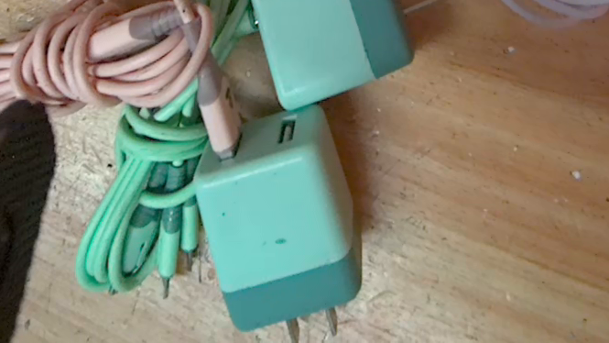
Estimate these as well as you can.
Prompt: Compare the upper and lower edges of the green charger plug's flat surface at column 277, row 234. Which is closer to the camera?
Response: upper

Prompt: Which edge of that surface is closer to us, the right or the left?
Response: right

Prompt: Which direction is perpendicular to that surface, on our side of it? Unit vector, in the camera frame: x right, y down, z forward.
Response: [-0.12, 0.51, -0.85]

